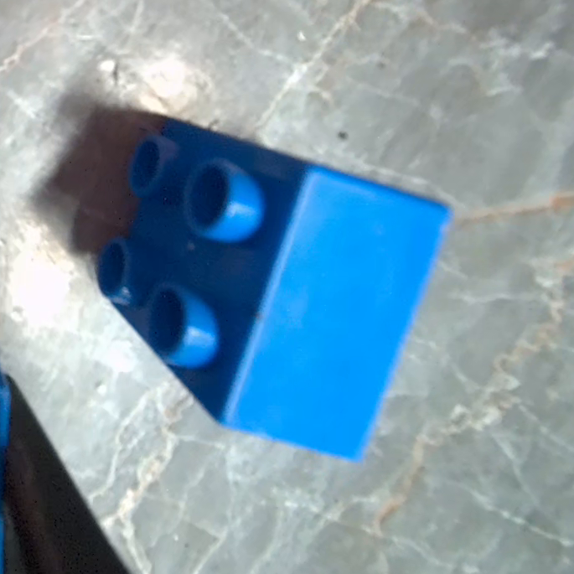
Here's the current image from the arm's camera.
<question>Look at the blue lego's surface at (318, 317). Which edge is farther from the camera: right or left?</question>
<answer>right</answer>
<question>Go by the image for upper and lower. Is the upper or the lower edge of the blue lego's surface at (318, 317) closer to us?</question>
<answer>upper</answer>
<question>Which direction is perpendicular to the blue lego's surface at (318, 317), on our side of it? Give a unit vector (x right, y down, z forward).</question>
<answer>x=0.60, y=0.35, z=-0.72</answer>
